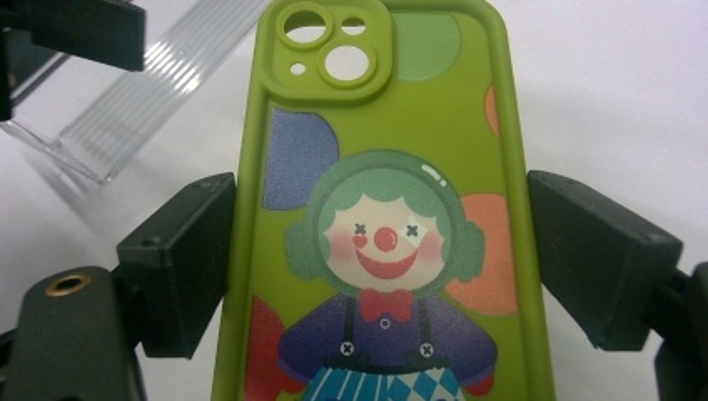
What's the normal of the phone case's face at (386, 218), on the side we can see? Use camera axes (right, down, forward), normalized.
(-0.02, -0.32, -0.95)
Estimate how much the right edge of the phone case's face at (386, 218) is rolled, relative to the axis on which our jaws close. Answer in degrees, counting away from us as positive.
-2
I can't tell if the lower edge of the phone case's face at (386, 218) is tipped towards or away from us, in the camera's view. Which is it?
Towards us
